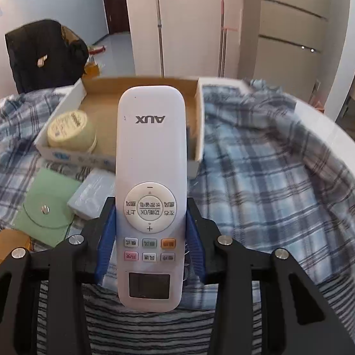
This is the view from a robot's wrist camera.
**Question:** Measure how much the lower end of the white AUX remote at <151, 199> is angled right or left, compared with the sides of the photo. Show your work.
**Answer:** Ends: lower <149, 311>; upper <151, 85>
Result: 0°.

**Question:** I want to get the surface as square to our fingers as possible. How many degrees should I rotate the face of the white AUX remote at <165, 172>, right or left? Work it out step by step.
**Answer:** Normal (right, down, forward): (0.06, -0.01, -1.00)
Fingers: (-0.14, -0.38, 0.91)
Result: Turn it 6° right.

